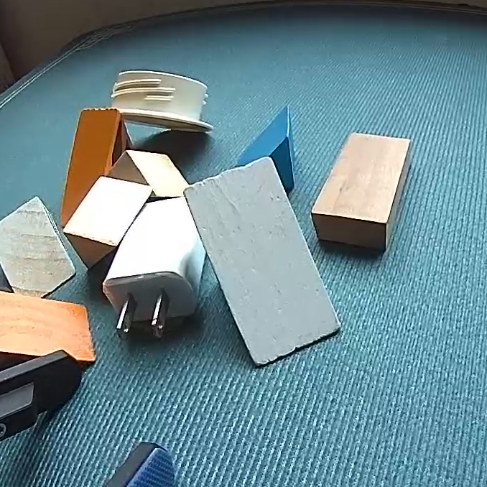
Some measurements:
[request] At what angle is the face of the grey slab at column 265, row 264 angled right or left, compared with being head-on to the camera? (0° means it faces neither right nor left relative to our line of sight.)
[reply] Right by 5°
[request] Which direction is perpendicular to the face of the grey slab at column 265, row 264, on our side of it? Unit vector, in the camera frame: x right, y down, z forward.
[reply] x=0.04, y=-0.10, z=-0.99
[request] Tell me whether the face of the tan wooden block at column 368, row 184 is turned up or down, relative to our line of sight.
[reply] Up
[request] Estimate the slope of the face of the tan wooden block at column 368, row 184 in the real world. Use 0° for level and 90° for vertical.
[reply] 0°
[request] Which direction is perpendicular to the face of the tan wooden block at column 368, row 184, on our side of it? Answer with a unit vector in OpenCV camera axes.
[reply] x=-0.22, y=-0.71, z=-0.67
